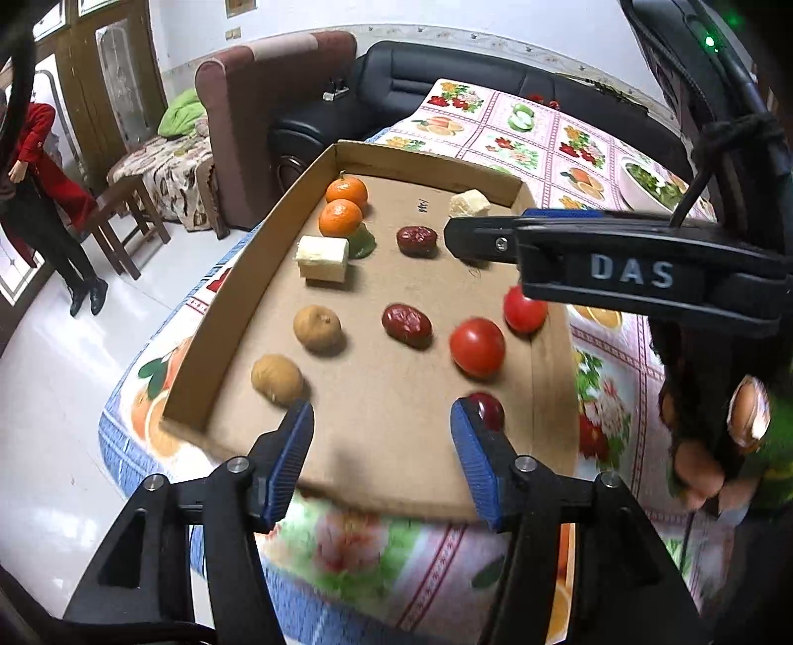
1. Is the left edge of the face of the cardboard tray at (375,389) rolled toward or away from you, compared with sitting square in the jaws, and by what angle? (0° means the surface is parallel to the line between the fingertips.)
2° toward me.
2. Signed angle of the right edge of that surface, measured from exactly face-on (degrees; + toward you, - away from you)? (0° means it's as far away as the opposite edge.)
-2
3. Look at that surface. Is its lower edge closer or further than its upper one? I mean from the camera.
Closer.
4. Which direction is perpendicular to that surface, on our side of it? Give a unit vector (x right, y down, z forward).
[0.09, -0.56, -0.82]
